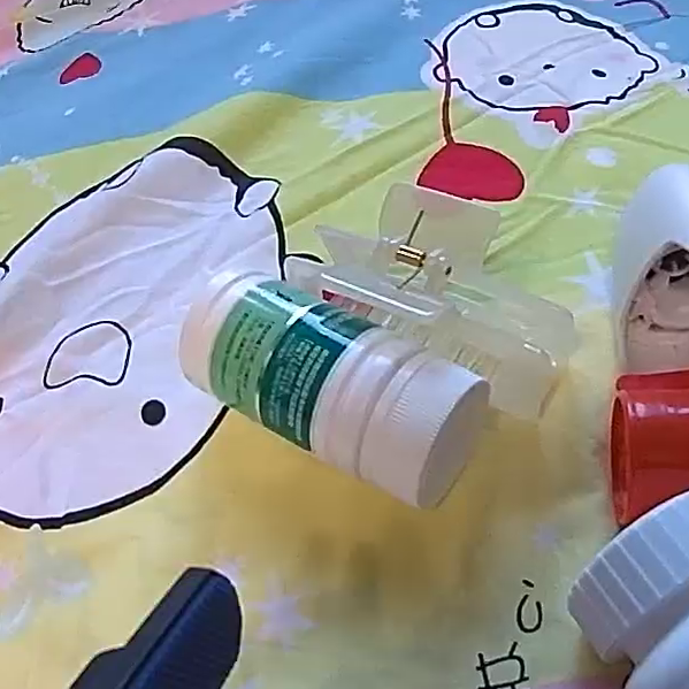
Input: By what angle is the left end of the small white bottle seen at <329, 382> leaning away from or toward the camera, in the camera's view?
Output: 27 degrees away from the camera.
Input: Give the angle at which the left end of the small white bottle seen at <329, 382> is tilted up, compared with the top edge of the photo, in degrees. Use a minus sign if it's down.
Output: 29
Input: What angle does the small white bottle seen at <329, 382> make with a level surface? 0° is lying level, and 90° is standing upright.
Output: 2 degrees.
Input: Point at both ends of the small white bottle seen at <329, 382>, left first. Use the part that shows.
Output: <193, 303> and <468, 457>
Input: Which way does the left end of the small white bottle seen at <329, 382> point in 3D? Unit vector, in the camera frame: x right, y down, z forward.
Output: (-0.79, -0.42, 0.44)
